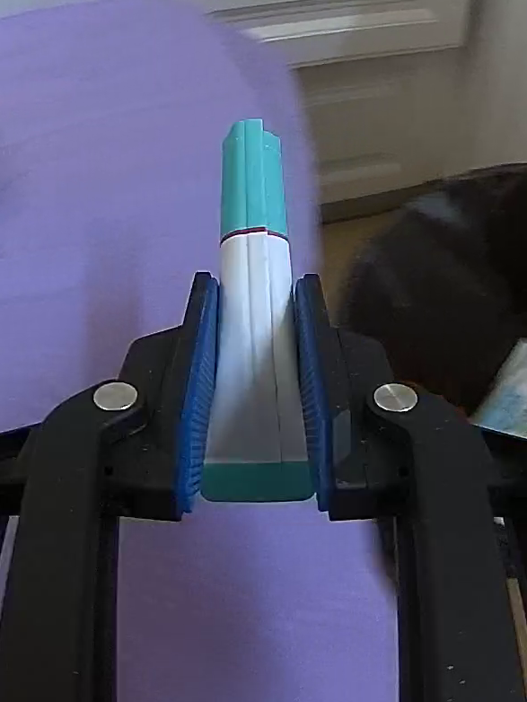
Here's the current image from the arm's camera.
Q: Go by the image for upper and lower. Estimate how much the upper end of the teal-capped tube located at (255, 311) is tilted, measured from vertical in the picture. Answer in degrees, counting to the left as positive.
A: 0
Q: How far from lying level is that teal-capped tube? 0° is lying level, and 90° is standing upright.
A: 15 deg.
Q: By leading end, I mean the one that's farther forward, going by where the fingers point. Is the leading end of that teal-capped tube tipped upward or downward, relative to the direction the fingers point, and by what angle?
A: Up by 40 deg.
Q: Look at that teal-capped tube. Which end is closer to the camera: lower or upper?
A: Lower.
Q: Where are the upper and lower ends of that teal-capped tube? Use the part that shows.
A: (254, 118) and (257, 502)
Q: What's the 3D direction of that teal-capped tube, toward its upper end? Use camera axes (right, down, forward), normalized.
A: (-0.01, -0.97, 0.26)
